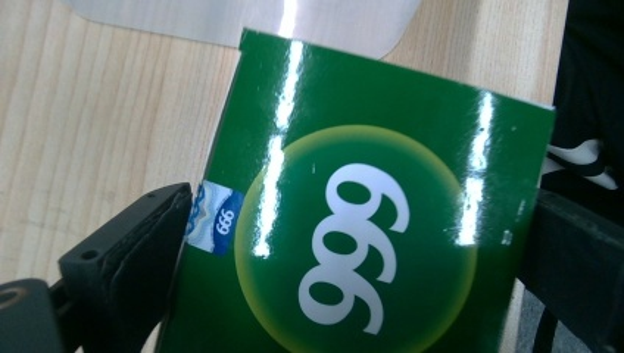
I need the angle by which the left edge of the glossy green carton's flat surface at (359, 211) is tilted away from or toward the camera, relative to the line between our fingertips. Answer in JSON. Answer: {"direction": "away", "degrees": 1}
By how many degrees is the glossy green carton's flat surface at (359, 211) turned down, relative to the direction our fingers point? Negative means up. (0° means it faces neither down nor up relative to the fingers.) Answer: -21
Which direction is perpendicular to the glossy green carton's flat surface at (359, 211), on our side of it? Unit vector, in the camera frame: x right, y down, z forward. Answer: (-0.02, -0.06, -1.00)
